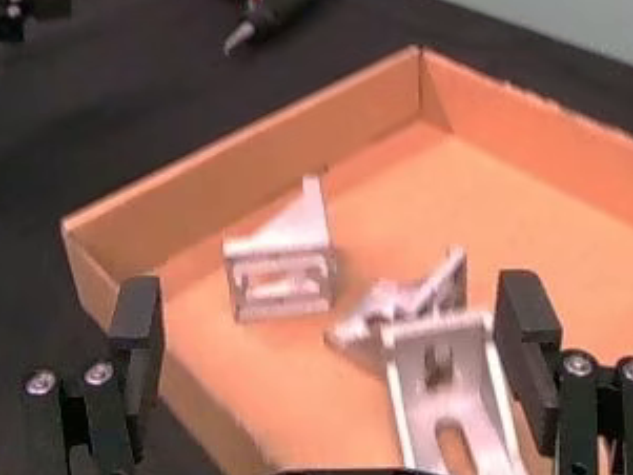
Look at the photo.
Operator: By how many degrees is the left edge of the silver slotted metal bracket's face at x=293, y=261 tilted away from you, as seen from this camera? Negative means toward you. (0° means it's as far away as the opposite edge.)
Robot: -7
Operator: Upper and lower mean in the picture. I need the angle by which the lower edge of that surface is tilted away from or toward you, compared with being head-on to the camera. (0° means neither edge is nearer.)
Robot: Away by 51°
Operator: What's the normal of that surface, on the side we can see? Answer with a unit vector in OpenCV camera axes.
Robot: (0.10, 0.75, -0.65)
